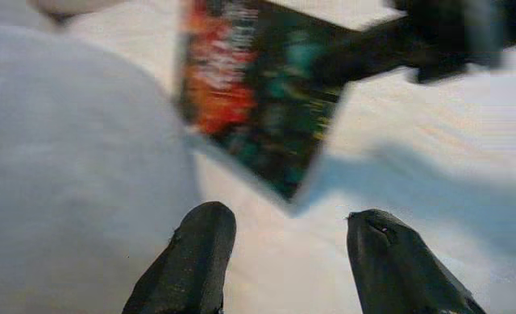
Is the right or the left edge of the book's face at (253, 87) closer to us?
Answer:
The right edge
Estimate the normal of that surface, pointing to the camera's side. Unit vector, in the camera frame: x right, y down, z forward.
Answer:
x=-0.70, y=0.16, z=-0.69
